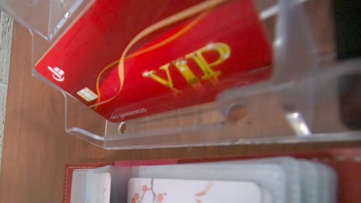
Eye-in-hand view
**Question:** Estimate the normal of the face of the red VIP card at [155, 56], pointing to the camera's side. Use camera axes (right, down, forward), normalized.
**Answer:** (-0.19, 0.83, -0.53)

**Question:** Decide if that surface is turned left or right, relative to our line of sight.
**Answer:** left

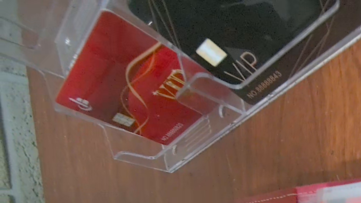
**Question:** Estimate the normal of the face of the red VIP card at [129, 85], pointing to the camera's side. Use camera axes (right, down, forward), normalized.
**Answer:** (-0.16, 0.81, -0.57)

